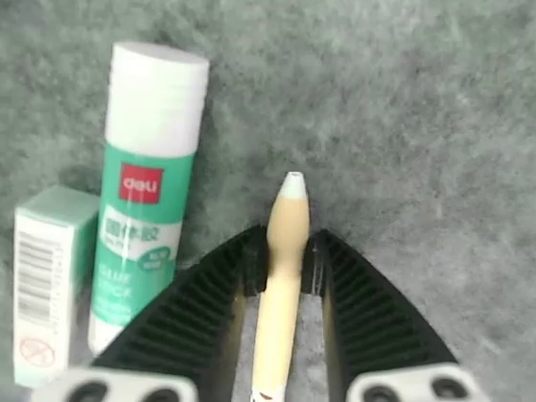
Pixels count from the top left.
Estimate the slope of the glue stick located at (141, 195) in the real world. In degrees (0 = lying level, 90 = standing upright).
5 degrees

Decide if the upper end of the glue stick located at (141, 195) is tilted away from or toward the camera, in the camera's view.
toward

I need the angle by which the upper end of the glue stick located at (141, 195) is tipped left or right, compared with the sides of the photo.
9 degrees right

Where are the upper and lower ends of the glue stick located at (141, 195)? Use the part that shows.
(164, 46) and (115, 354)

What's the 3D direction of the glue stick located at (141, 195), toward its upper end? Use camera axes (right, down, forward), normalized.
(0.21, -0.92, -0.32)

